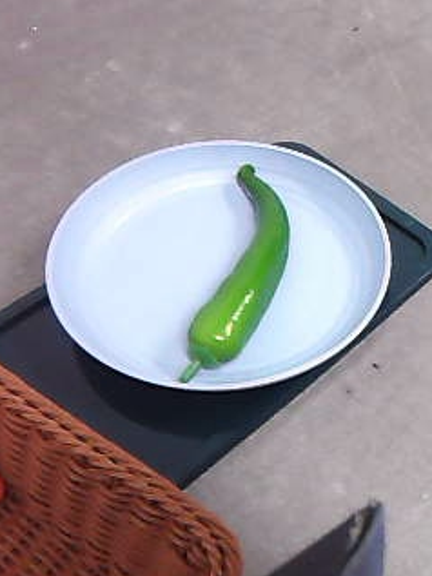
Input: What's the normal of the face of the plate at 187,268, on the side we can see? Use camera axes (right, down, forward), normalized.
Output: x=-0.14, y=-0.63, z=-0.76
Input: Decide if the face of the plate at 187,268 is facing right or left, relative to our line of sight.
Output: left
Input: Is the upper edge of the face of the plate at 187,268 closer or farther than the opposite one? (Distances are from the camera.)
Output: farther
